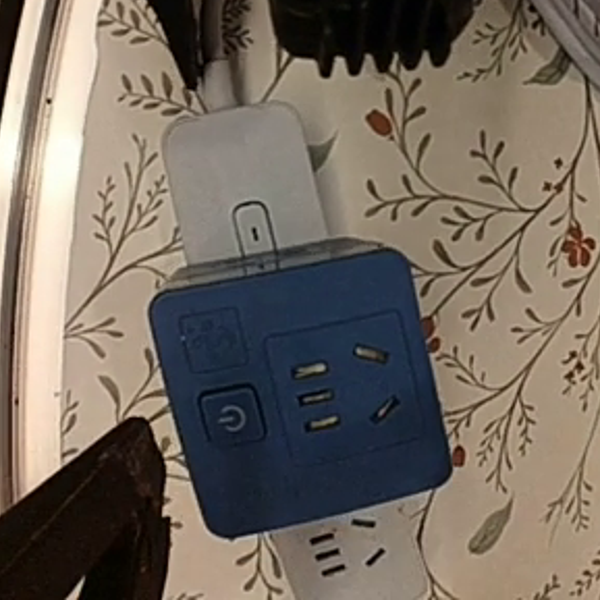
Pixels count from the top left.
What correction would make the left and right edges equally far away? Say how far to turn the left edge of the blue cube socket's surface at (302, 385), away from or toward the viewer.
Turn it 5° away from the viewer

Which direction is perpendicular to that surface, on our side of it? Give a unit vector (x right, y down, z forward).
[0.09, -0.02, -1.00]

